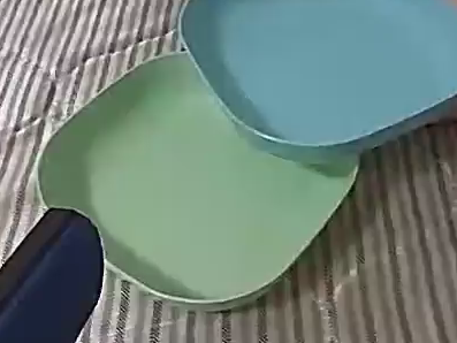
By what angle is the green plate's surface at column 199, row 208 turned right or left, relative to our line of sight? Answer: left by 8°
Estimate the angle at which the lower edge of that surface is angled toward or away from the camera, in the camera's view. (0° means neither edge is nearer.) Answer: toward by 34°
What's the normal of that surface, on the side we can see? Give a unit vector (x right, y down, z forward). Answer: (-0.08, -0.59, -0.80)
